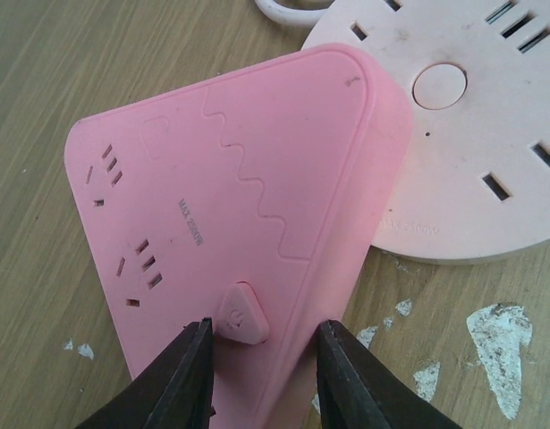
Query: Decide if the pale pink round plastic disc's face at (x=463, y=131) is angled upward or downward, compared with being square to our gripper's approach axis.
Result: up
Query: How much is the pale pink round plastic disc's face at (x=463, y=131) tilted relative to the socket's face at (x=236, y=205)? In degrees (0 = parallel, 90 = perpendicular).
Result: 11 deg
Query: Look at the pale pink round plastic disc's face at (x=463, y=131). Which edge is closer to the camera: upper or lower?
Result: lower
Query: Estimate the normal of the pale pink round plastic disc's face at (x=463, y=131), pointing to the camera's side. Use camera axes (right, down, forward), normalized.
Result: (-0.40, -0.20, -0.90)
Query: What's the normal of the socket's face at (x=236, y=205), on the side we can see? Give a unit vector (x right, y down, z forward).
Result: (-0.53, -0.08, -0.84)
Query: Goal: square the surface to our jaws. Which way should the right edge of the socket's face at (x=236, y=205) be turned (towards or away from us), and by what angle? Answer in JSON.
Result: {"turn": "away", "degrees": 34}
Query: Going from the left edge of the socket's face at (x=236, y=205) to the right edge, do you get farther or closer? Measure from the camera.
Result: closer
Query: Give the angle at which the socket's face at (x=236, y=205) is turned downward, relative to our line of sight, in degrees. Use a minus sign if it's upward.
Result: -8
